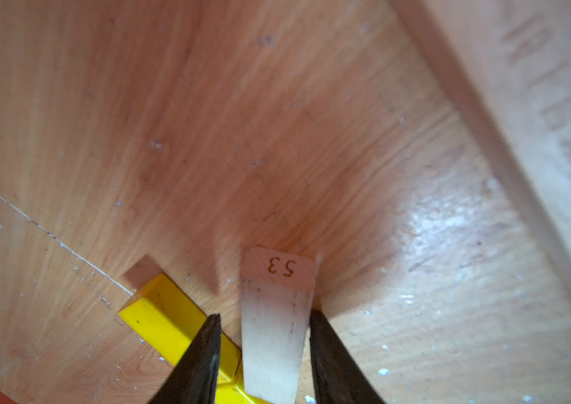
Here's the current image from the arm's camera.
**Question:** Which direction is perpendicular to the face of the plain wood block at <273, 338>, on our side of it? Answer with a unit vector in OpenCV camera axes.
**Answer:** [-0.19, 0.44, -0.88]

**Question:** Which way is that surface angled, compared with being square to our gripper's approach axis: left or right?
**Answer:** left

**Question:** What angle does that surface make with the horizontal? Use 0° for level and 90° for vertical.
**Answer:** 2°

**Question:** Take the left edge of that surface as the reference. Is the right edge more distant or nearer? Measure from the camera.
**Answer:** nearer

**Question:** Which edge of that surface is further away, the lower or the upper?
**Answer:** lower

